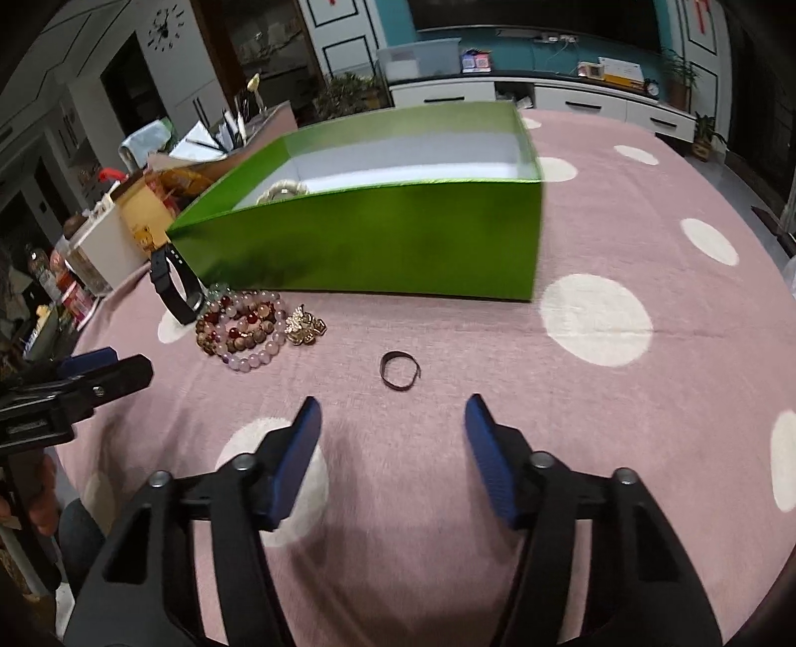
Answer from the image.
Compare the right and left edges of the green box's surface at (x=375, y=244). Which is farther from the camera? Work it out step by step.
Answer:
Normal (right, down, forward): x=-0.25, y=0.78, z=-0.57
Result: Left.
